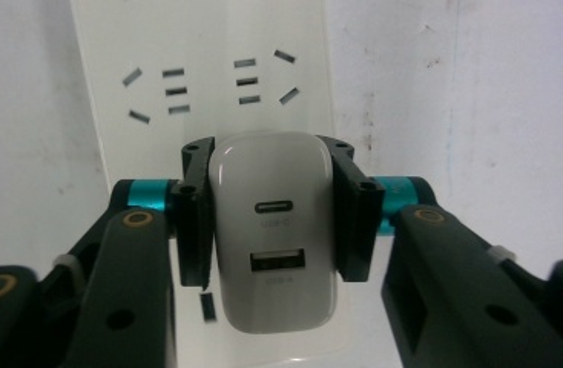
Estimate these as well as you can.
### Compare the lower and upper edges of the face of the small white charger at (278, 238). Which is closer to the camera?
upper

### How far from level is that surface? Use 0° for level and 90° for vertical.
3°

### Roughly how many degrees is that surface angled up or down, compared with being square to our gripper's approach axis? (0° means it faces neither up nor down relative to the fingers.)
up by 8°

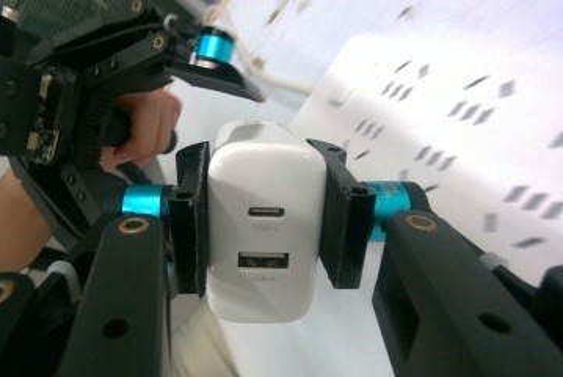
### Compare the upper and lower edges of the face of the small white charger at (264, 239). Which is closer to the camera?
upper

